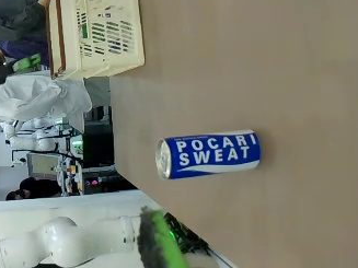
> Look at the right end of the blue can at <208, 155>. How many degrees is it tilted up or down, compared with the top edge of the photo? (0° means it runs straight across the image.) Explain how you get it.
Ends: right <260, 147>; left <156, 161>
Result: up by 8 deg
